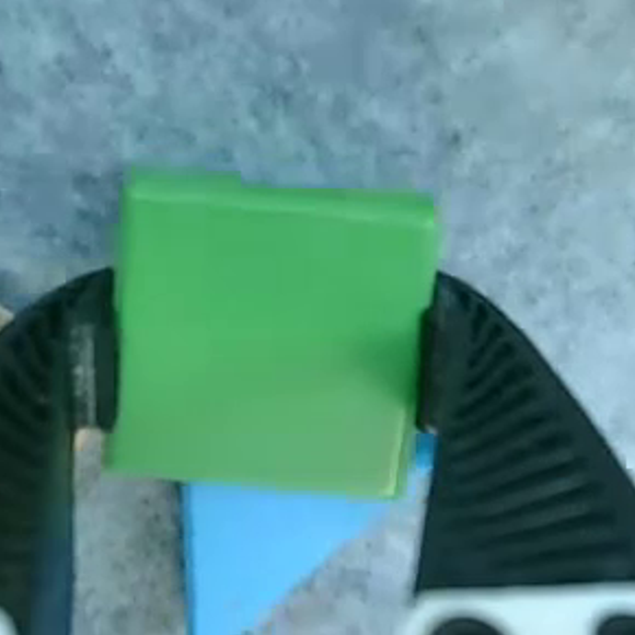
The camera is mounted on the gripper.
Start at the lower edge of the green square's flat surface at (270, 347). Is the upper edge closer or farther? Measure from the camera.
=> closer
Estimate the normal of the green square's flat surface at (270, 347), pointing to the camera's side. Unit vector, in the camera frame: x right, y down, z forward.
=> [0.01, 0.37, -0.93]
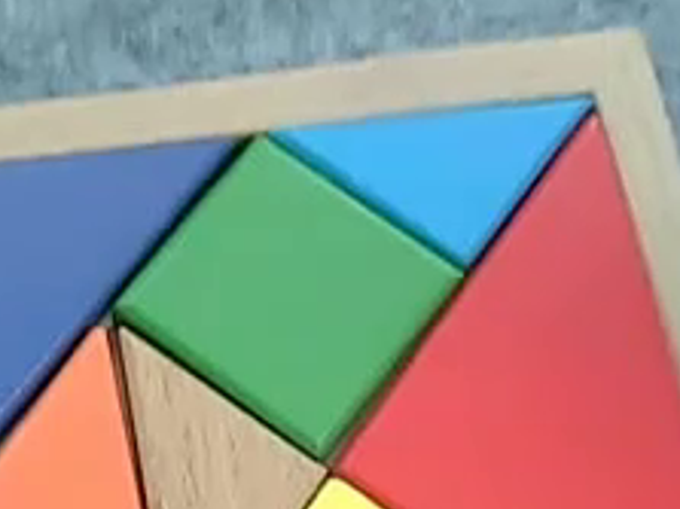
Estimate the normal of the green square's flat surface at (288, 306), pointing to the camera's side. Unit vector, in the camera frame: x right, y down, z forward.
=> [0.19, -0.41, -0.89]
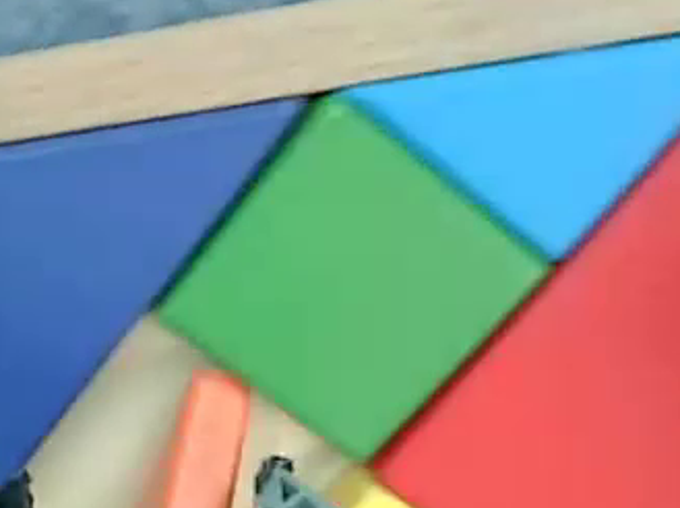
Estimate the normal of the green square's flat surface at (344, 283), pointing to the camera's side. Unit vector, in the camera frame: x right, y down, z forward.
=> [0.22, 0.22, -0.95]
